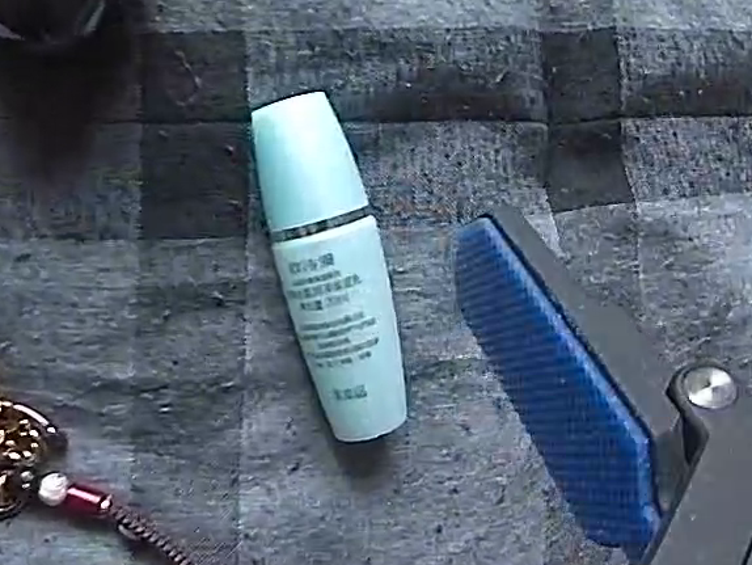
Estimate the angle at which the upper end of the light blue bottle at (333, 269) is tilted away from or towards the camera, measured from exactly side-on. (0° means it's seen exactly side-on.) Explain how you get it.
Ends: upper (289, 99); lower (373, 438)
Axis, lower to upper (right, down, forward): (-0.26, -0.96, -0.09)
Result: 4 deg towards the camera
